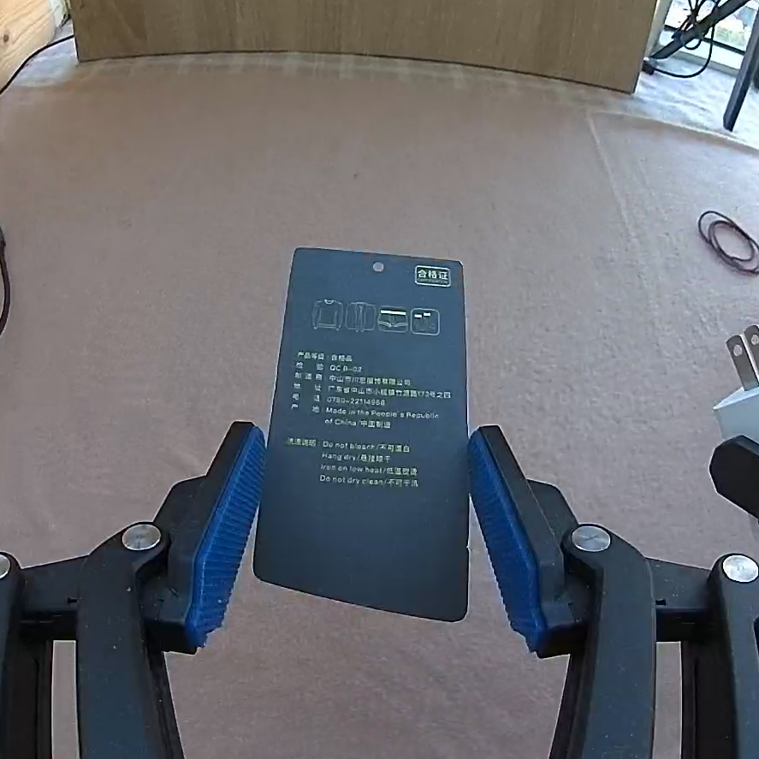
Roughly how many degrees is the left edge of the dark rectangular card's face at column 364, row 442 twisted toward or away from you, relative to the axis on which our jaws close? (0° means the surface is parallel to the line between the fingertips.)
away from me by 1°
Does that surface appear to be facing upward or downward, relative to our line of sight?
upward
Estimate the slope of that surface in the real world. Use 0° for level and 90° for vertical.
6°
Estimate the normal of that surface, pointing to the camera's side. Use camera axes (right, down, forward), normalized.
(0.03, -0.38, -0.92)
